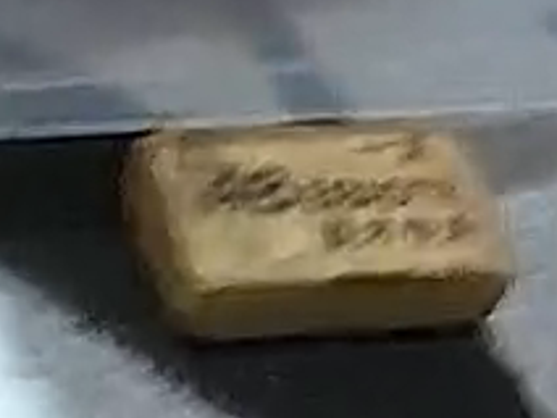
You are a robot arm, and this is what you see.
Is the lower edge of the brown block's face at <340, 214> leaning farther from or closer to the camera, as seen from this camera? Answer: Closer.
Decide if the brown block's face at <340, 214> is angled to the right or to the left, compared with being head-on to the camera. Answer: Right.
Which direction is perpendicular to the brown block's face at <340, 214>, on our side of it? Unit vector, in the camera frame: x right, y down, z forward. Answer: x=0.27, y=-0.68, z=-0.68
